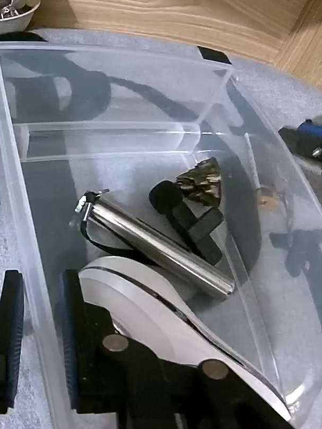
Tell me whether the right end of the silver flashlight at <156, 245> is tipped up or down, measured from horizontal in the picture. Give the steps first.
Ends: right <231, 294>; left <80, 198>
Result: down
